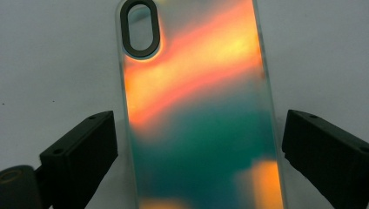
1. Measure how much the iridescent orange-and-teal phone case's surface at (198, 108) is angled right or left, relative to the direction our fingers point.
Left by 2°
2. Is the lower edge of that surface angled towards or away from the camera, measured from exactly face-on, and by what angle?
Towards by 1°
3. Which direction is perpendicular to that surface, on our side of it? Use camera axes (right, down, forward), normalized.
[-0.03, -0.04, -1.00]
